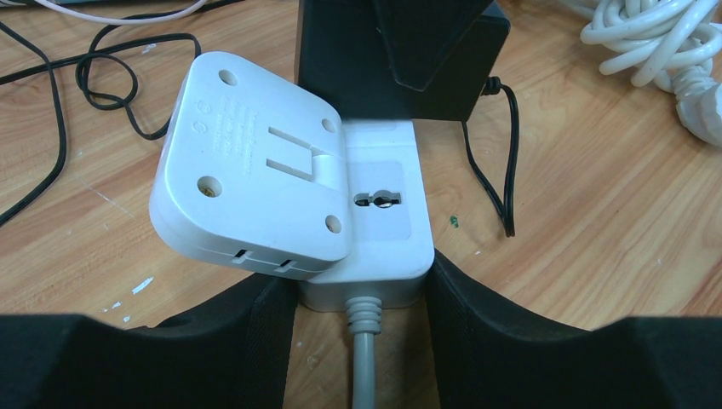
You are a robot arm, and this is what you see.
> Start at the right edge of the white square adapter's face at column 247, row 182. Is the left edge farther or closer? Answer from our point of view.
Closer.
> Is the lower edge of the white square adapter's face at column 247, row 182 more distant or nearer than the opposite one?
Nearer.
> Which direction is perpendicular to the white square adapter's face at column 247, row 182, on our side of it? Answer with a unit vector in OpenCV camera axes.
x=0.60, y=-0.48, z=-0.65
